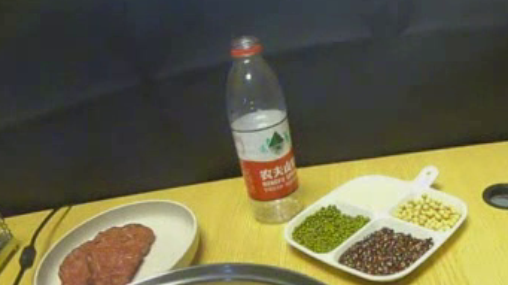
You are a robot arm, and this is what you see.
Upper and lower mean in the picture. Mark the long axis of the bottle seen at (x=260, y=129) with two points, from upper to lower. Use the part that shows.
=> (x=242, y=36) and (x=281, y=222)
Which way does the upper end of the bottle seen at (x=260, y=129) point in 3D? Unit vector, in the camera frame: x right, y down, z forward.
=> (-0.20, -0.96, -0.20)
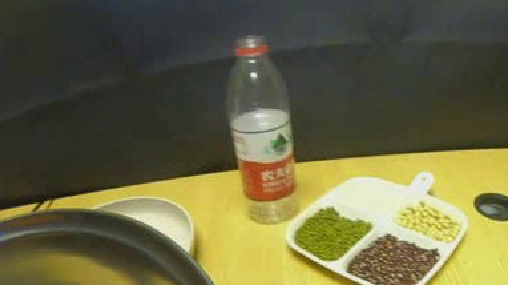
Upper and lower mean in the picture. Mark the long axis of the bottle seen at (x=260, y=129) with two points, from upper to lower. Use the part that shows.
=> (x=250, y=35) and (x=272, y=223)
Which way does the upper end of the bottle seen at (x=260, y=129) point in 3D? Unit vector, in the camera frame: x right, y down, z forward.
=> (-0.11, -0.96, -0.26)
